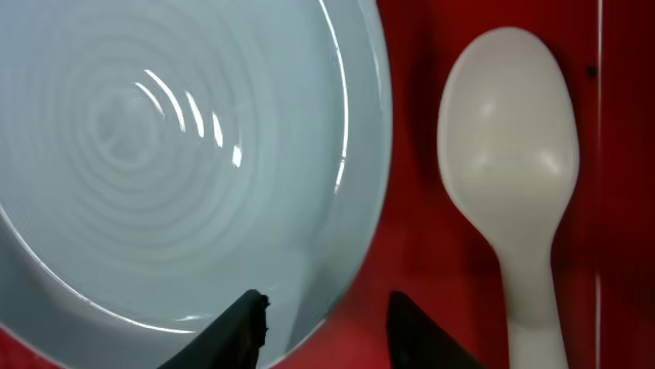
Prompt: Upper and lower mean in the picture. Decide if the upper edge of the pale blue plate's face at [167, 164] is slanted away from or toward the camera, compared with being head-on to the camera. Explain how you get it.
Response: Normal (right, down, forward): x=-0.24, y=0.21, z=-0.95
Result: toward the camera

